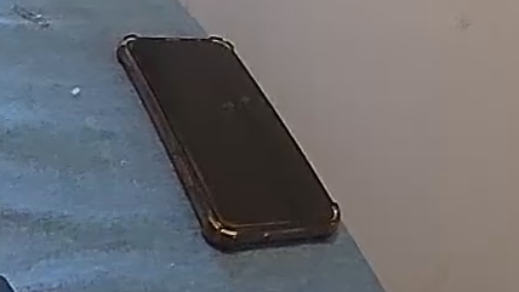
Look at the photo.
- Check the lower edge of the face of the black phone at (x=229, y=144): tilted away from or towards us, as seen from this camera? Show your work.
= Normal (right, down, forward): [0.33, -0.77, -0.55]
Result: Towards us.
